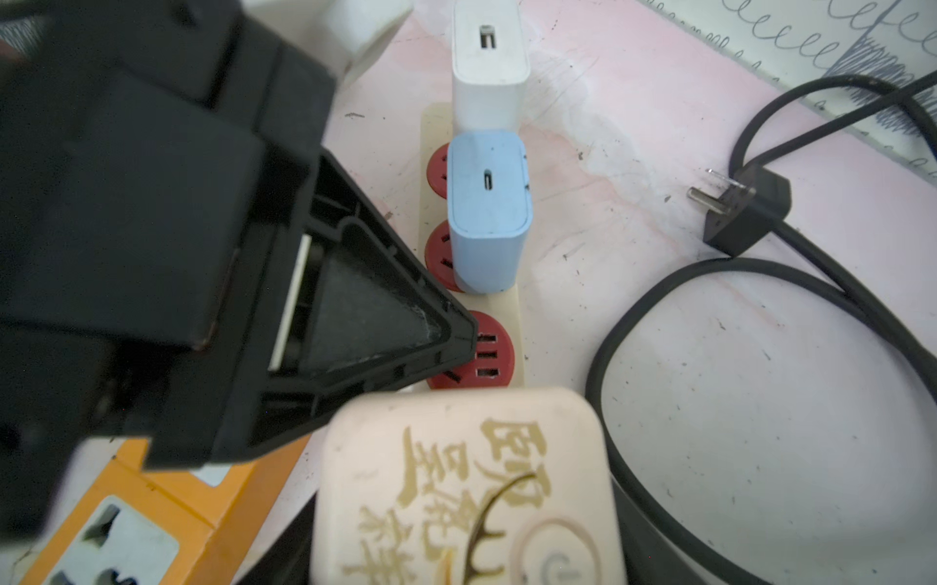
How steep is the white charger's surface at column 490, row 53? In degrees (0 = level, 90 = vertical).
4 deg

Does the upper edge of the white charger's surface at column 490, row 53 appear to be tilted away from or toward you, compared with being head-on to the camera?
away from me

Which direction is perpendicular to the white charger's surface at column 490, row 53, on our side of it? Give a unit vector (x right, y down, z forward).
[0.01, -0.34, -0.94]

